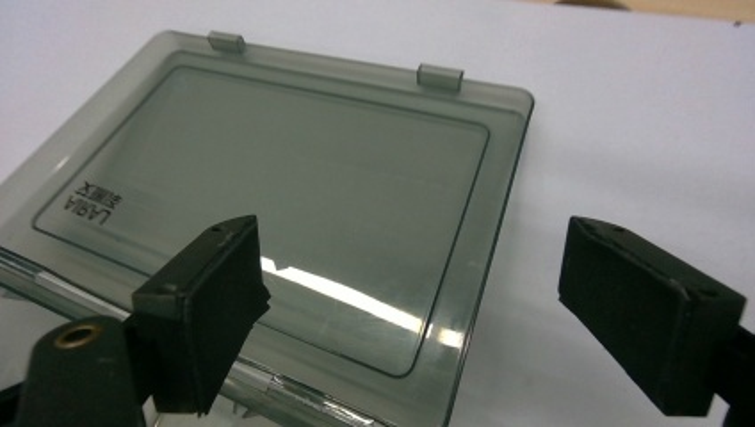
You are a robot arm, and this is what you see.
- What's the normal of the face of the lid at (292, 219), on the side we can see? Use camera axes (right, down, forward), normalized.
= [-0.17, -0.37, -0.91]
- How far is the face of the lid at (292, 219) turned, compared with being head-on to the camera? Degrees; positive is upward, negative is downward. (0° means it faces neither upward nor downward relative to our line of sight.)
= 22
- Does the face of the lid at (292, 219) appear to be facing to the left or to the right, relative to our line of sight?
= left
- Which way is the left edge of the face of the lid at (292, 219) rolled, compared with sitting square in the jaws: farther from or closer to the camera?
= farther
